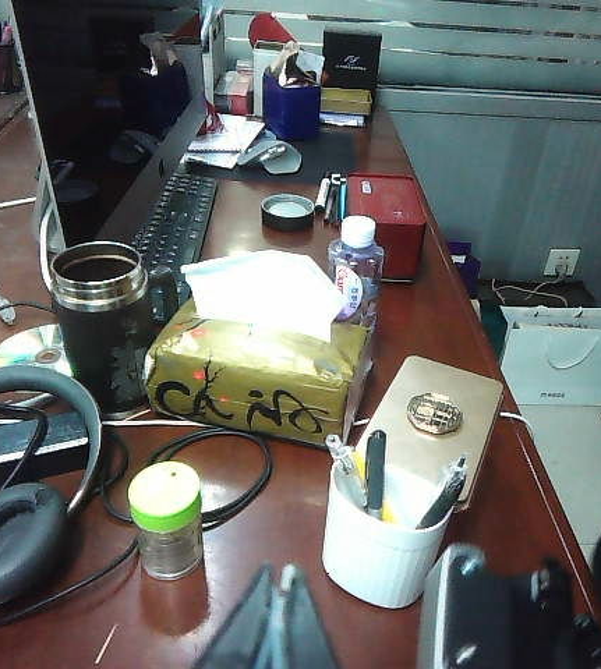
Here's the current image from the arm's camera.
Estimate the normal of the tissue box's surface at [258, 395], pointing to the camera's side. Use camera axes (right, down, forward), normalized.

x=-0.26, y=0.50, z=-0.83

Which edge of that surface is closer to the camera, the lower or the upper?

the upper edge

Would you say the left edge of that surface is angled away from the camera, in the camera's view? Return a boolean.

true

